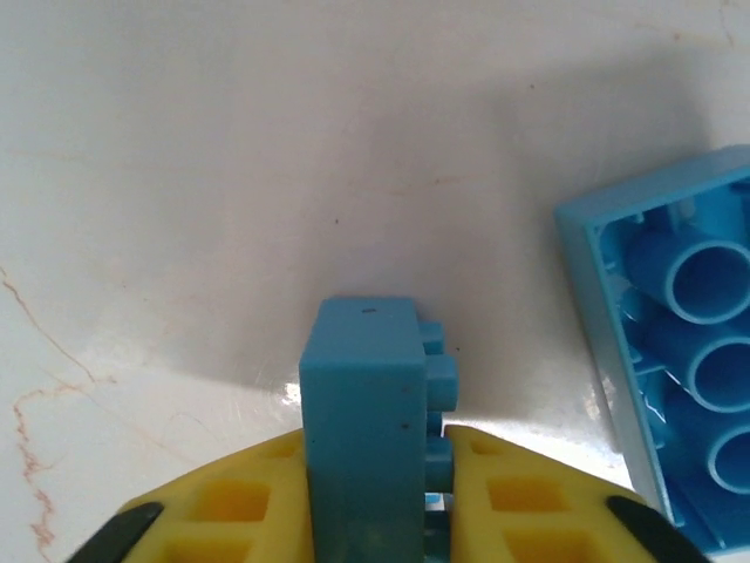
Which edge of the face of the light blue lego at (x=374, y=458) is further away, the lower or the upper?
Lower.
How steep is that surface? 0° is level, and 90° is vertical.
5°.
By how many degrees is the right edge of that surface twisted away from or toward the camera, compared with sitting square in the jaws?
1° toward.
